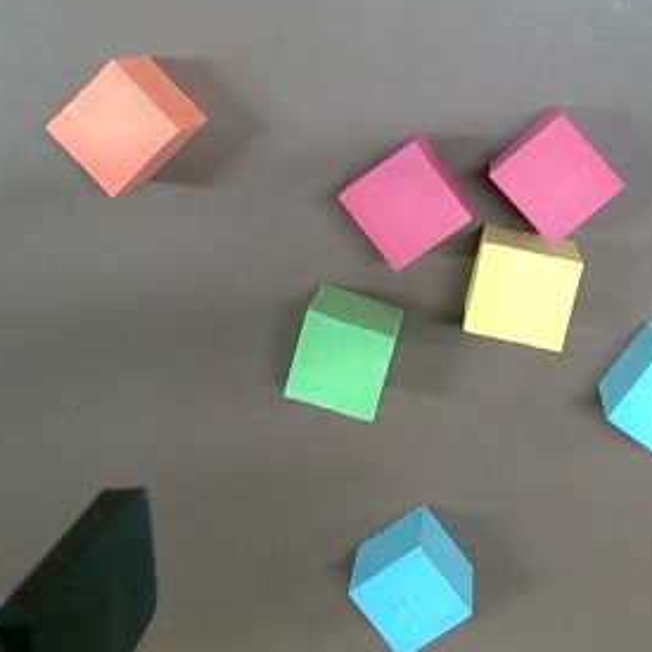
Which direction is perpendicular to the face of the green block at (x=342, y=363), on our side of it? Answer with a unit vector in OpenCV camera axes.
[-0.17, 0.30, -0.94]

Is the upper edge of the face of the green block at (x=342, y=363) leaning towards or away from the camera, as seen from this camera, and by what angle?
20 deg towards the camera

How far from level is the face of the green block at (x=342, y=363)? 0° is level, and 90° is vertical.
1 deg

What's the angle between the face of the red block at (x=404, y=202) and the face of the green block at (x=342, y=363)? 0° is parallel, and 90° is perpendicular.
2 deg

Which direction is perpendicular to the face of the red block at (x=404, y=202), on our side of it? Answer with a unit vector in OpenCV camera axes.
[-0.20, 0.29, -0.94]

